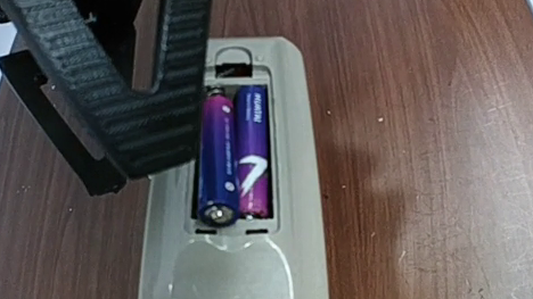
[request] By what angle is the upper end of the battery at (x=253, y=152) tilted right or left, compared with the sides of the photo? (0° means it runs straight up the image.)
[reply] Left by 4 degrees
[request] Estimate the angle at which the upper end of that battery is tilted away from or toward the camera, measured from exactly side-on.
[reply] Away from the camera by 30 degrees
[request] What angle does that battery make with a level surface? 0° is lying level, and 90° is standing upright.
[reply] 6 degrees
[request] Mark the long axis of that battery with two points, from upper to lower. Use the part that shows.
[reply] (x=248, y=86) and (x=257, y=218)
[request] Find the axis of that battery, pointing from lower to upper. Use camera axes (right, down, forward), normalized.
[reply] x=-0.08, y=-0.87, z=0.48
